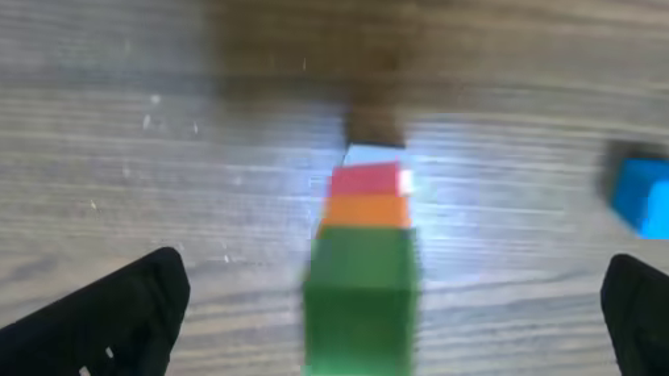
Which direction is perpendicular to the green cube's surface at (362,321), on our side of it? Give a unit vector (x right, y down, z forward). x=-0.16, y=0.28, z=-0.95
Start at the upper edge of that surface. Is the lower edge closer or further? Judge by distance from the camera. further
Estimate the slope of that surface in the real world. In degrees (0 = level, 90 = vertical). 7 deg
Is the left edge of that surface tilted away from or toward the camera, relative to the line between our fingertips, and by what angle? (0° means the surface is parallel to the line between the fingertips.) away from the camera by 1 deg
